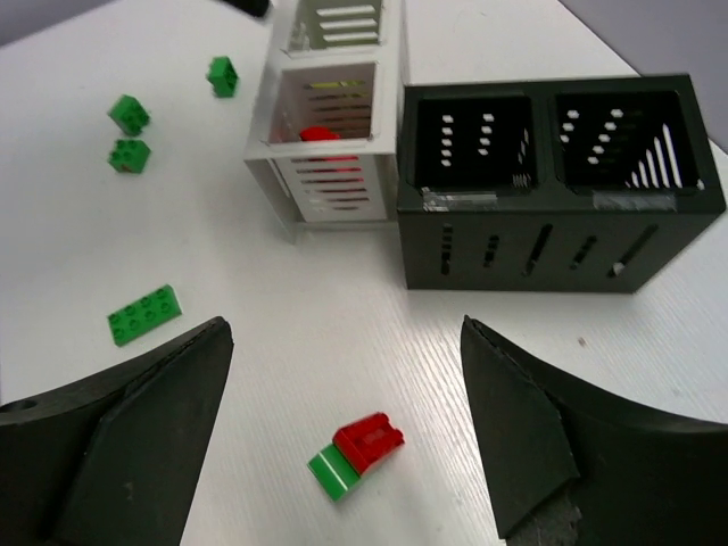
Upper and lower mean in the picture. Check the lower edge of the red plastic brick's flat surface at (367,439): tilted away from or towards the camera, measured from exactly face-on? Towards
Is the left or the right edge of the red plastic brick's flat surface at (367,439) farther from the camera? Right
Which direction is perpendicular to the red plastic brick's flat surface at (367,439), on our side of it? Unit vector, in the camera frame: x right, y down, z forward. [0.55, -0.78, -0.31]
